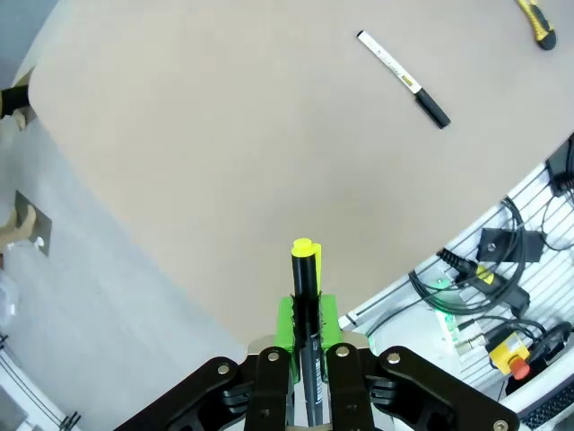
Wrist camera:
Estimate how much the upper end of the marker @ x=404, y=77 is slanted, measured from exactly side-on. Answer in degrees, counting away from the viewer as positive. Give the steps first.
Ends: upper x=359, y=32; lower x=446, y=125
Axis, lower to upper (right, down, forward): [-0.71, -0.69, -0.11]
Result: -4
